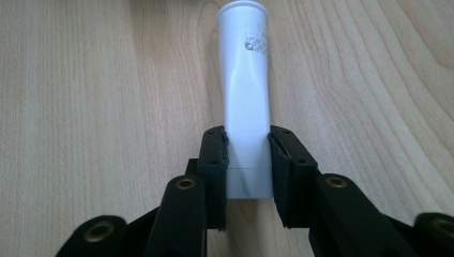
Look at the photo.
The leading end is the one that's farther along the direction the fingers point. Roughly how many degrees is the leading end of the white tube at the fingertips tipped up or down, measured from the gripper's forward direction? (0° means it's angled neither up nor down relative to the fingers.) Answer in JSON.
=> {"direction": "up", "degrees": 60}
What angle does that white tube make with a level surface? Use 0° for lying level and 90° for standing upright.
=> 3°
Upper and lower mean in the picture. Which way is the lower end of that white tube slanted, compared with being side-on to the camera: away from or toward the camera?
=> Toward
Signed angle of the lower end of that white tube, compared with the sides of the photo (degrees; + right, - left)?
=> 4
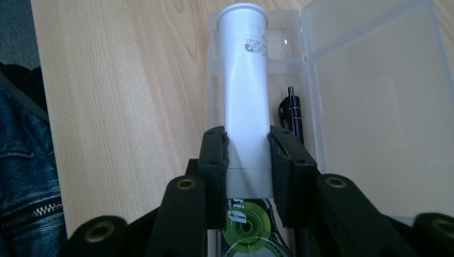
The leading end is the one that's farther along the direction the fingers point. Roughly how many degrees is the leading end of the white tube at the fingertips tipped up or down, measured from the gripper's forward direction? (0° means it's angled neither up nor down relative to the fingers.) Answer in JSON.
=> {"direction": "up", "degrees": 70}
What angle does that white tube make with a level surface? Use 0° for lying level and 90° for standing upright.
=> 11°
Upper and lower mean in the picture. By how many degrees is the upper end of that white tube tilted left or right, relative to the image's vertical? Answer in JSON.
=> {"direction": "left", "degrees": 3}
